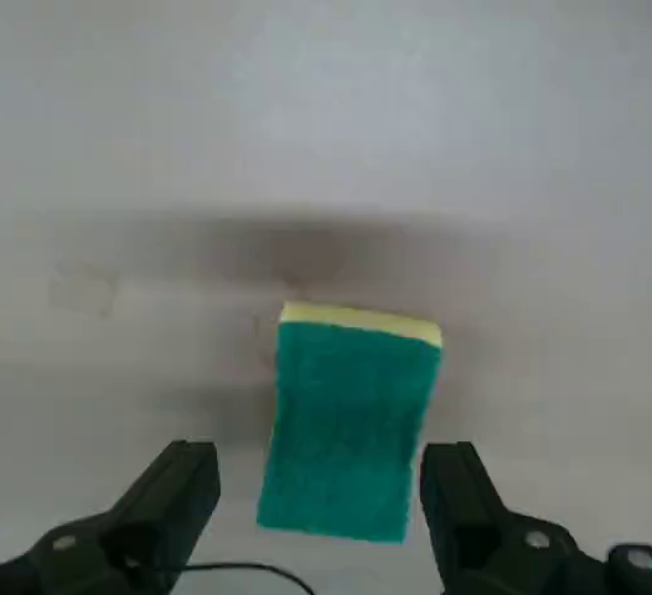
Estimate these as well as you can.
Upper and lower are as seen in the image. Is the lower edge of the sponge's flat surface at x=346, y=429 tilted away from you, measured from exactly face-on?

Yep.

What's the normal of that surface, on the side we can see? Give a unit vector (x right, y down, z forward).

(-0.02, 0.27, -0.96)

